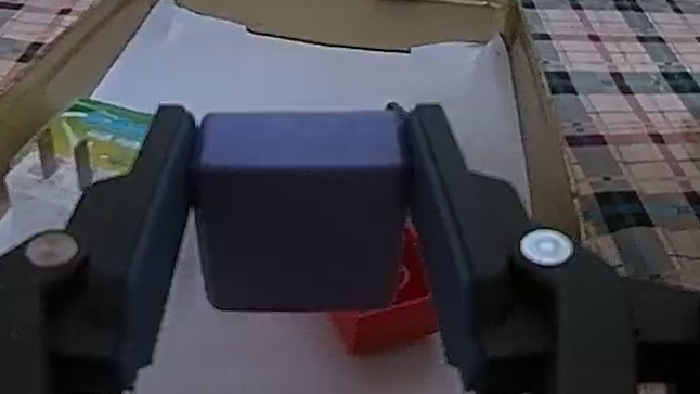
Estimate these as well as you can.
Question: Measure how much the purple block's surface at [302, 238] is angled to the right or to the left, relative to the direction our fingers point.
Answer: 3 degrees to the left

